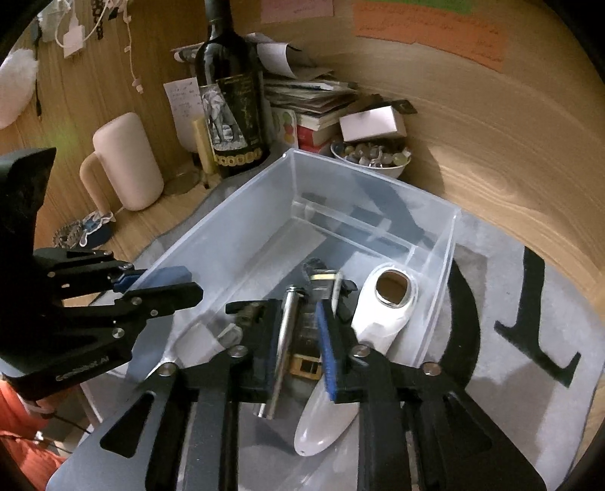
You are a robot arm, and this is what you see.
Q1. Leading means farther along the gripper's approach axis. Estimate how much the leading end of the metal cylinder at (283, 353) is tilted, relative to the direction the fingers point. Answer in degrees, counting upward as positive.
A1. 45

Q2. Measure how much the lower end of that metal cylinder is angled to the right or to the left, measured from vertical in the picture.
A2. To the left by 10 degrees

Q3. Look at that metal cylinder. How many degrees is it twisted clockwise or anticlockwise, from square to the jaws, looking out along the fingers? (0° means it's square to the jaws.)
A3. Clockwise by 13 degrees

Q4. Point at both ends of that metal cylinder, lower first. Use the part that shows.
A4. (271, 420) and (295, 285)

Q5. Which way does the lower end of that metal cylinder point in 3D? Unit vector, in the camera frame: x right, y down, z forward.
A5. (-0.14, 0.84, -0.52)

